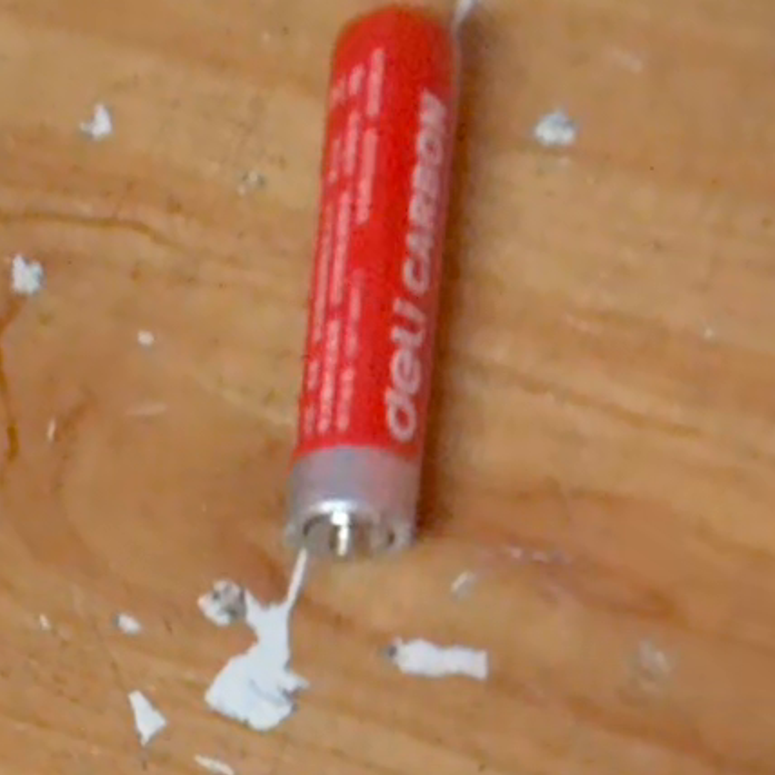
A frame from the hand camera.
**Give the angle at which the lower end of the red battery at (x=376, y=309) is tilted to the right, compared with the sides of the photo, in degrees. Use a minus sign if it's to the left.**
-6

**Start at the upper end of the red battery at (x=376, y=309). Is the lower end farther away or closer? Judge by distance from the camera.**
Closer

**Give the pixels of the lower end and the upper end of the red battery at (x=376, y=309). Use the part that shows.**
(x=347, y=560) and (x=410, y=9)

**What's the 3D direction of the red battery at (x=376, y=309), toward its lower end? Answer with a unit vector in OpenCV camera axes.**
(-0.09, 0.90, -0.43)

